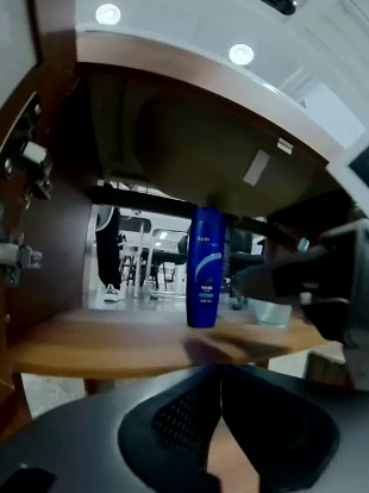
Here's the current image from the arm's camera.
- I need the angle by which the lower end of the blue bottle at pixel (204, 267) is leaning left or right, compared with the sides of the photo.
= left by 4°
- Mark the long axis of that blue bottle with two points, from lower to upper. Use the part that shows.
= (200, 327) and (208, 207)
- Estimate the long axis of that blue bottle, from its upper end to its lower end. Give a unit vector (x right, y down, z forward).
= [-0.08, 0.99, -0.14]
